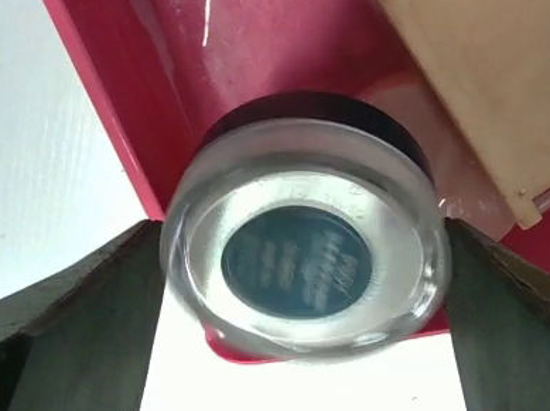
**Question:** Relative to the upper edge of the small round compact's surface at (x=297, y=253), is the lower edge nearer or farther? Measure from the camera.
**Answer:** farther

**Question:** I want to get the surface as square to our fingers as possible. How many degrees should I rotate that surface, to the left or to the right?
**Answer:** turn it to the right by 3 deg

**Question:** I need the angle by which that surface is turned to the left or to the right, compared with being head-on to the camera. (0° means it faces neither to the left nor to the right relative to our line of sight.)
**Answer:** to the left by 4 deg

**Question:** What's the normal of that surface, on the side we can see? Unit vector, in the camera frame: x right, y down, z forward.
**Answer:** x=-0.09, y=0.49, z=-0.87

